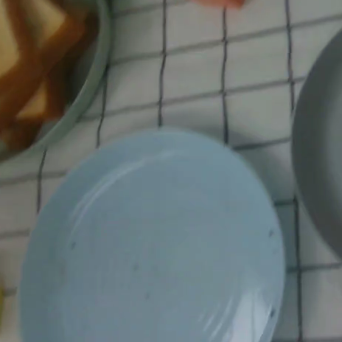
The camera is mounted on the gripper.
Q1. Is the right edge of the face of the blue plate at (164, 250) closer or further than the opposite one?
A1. closer

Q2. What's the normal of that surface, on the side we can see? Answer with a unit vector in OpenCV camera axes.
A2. [-0.60, -0.18, -0.78]

